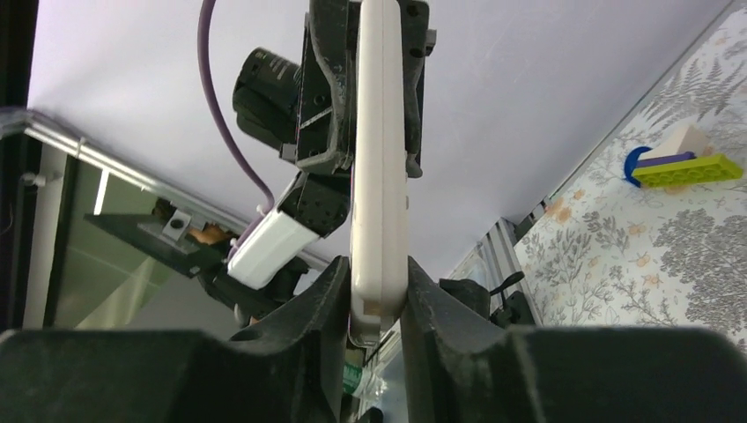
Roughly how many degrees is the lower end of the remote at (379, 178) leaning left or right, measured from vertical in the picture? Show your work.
Ends: lower (378, 343); upper (380, 0)
Result: 0 deg
